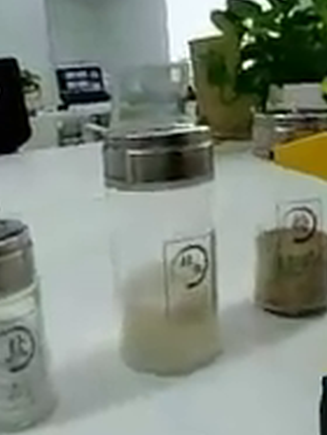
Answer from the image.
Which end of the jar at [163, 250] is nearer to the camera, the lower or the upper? Upper.
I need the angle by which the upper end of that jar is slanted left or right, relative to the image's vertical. Left by 6 degrees.
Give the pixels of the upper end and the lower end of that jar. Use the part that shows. [150, 127] and [174, 373]
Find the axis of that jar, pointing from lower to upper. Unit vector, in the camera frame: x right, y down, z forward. [-0.10, -0.97, -0.23]
